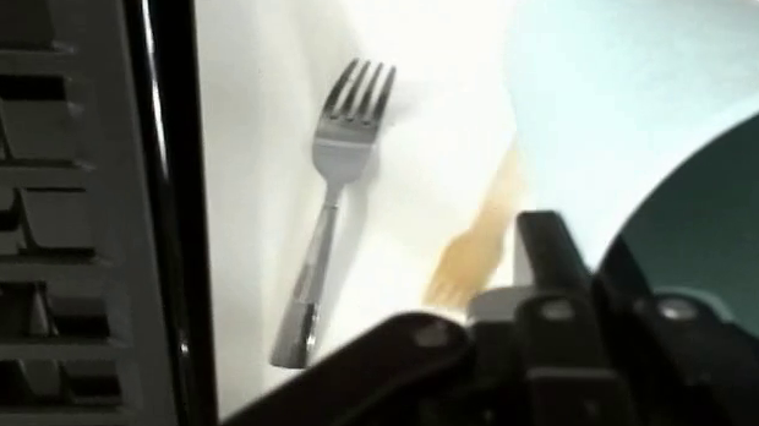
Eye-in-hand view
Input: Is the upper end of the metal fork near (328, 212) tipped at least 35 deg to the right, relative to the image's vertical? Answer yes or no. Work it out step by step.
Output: Ends: upper (368, 60); lower (287, 369)
Result: no
